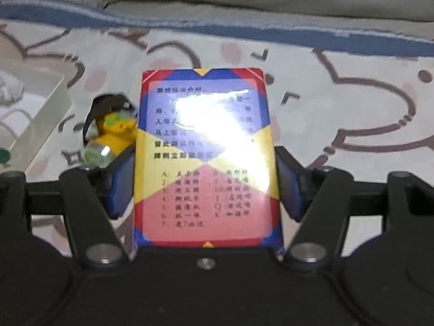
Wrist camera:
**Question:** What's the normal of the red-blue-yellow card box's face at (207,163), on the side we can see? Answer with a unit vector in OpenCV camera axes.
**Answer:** (-0.04, -0.32, -0.95)

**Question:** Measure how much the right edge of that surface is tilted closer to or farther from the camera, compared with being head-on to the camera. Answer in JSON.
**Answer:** {"direction": "closer", "degrees": 4}

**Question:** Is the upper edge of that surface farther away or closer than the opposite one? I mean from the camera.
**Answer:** farther away

